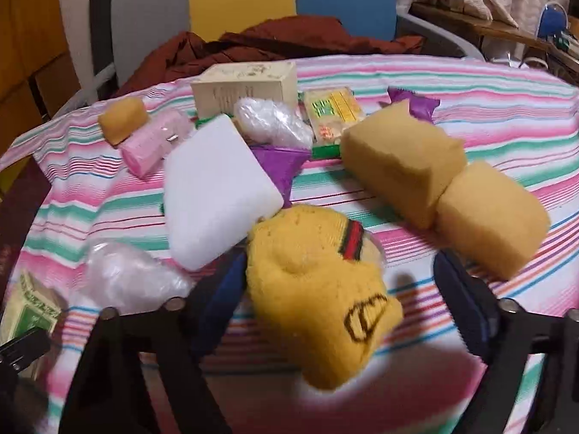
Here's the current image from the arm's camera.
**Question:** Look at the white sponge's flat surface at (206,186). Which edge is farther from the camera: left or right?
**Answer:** left

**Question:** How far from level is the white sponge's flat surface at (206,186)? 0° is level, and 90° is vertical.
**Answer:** 13°

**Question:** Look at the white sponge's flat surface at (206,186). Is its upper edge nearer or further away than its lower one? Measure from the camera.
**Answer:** further away

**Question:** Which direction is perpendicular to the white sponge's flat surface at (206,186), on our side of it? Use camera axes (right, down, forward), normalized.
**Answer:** x=-0.28, y=-0.47, z=-0.84

